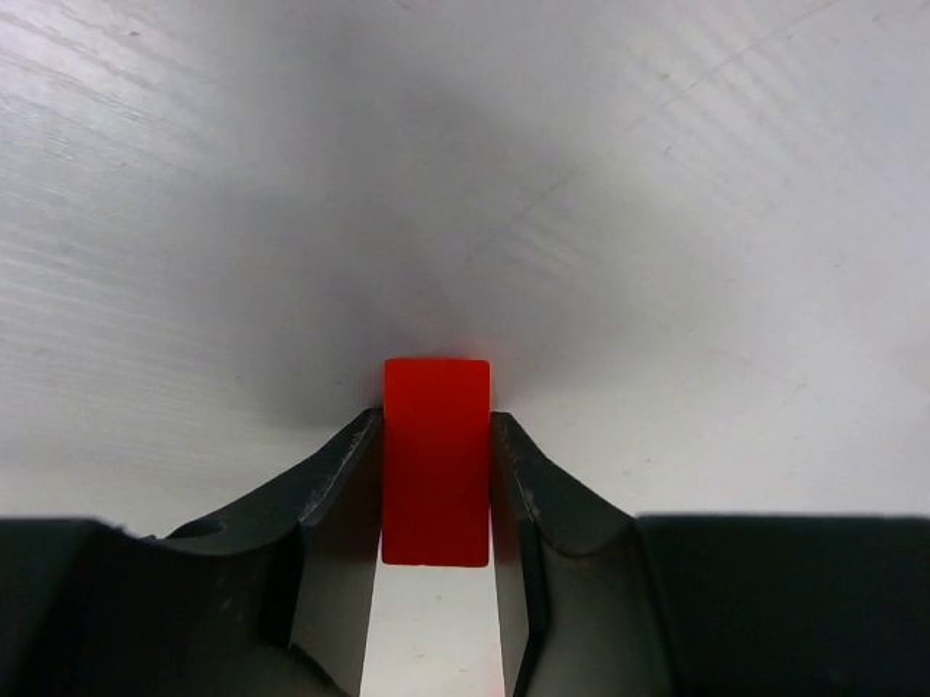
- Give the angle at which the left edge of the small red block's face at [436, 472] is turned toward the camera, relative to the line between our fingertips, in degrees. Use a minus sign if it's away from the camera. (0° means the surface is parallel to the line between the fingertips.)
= 0
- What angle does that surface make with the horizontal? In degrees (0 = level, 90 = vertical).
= 39 degrees
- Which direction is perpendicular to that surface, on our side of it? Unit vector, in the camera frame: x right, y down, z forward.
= (0.01, 0.06, -1.00)
